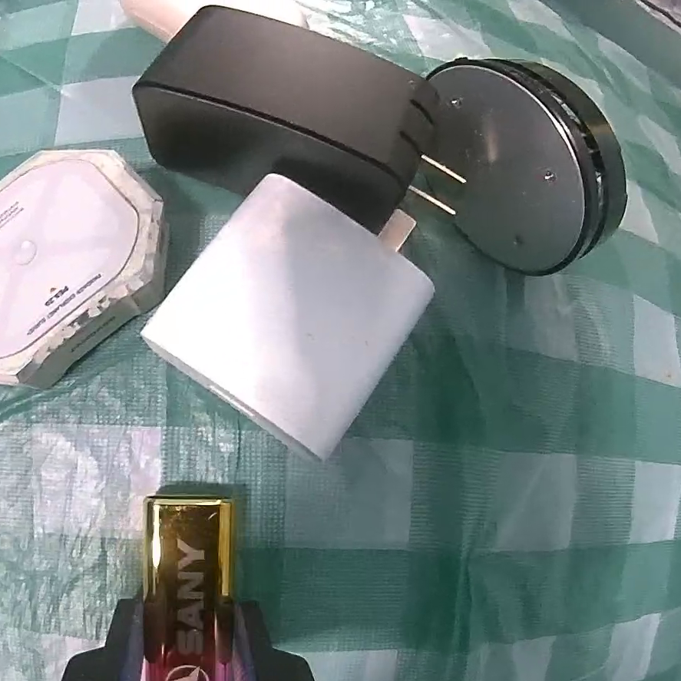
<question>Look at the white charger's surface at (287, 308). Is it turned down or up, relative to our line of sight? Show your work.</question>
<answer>Normal (right, down, forward): [0.25, -0.22, -0.94]
Result: Up</answer>
